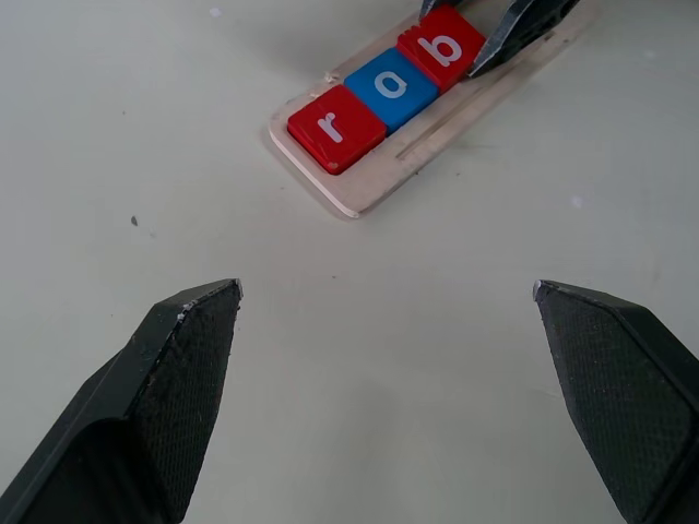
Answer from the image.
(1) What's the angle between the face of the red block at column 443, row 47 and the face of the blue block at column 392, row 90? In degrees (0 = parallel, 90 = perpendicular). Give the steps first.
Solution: Normal (right, down, forward): (0.13, -0.27, -0.95)
Other normal: (0.10, -0.25, -0.96)
Result: 2°.
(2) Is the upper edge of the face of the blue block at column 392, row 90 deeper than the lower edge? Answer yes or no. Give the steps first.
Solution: Normal (right, down, forward): (0.10, -0.25, -0.96)
Result: Yes.
